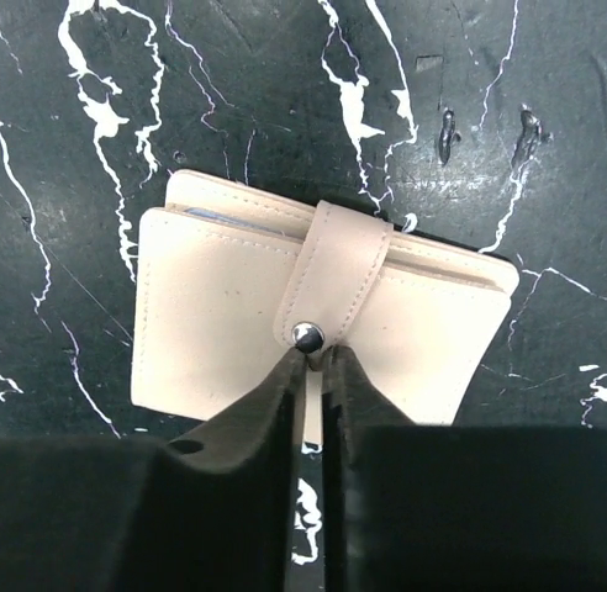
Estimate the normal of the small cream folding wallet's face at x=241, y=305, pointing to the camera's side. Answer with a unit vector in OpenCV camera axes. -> (-0.06, 0.48, -0.88)
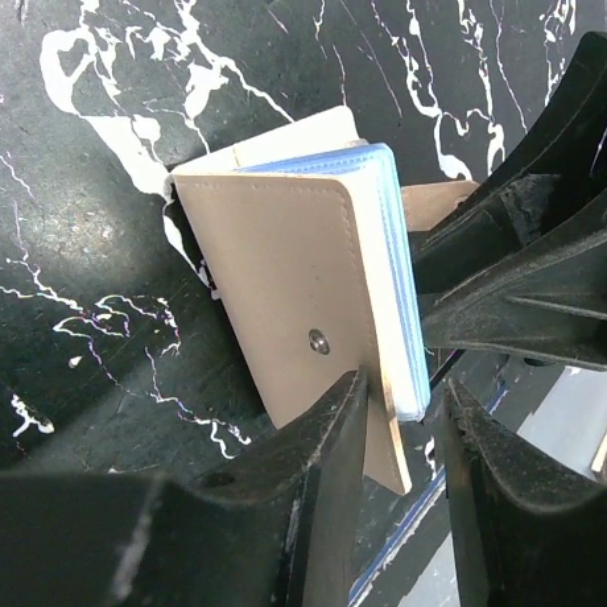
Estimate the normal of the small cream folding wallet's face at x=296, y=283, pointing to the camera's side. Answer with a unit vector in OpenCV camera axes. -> (-0.69, 0.48, -0.54)
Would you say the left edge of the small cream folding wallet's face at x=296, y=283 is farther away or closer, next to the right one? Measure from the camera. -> Farther away
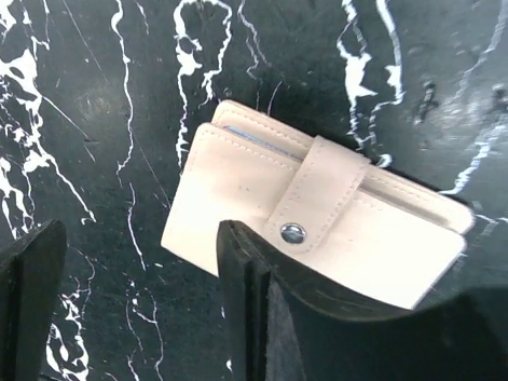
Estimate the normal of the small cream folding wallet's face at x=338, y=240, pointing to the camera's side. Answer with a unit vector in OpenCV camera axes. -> (-0.19, 0.40, -0.90)
